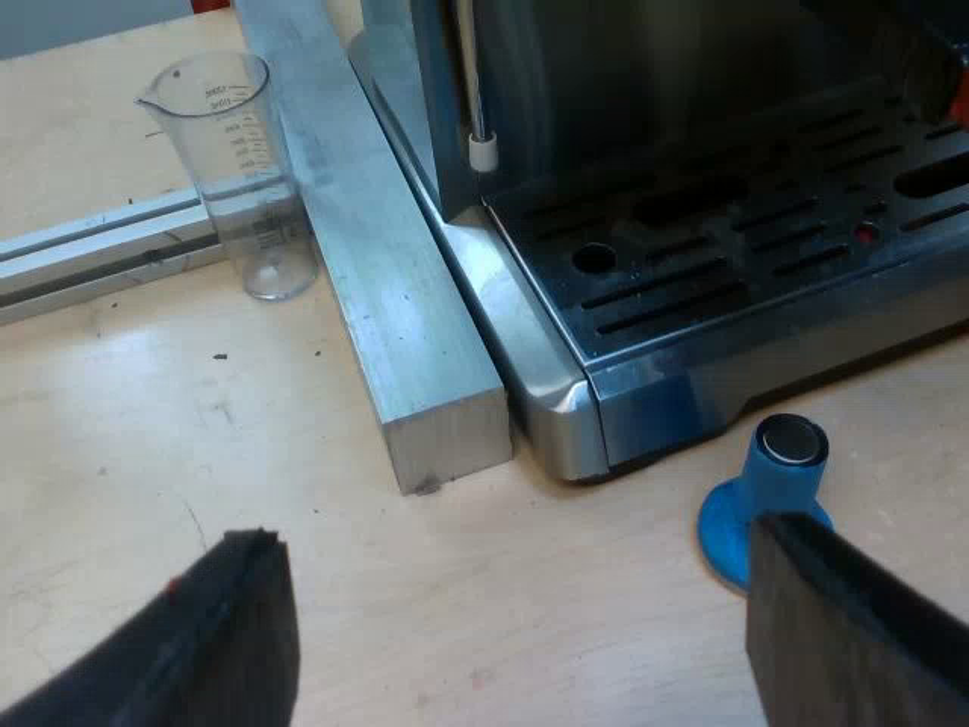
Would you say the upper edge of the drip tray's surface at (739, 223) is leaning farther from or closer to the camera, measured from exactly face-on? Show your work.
Normal (right, down, forward): (-0.09, -0.65, -0.75)
Result: Farther from the camera.
